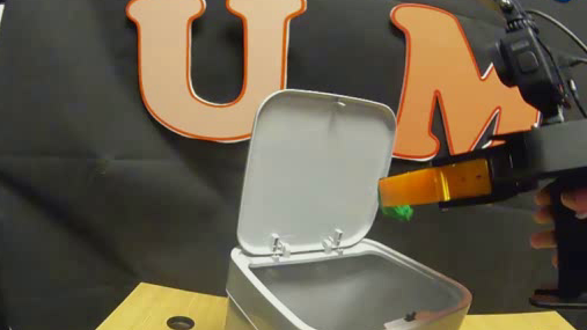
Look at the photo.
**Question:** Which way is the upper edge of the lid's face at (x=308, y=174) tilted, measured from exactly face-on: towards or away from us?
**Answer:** towards

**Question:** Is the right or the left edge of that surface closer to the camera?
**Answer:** left

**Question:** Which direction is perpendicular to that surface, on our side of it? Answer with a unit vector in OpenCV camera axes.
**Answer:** (0.51, 0.27, -0.81)

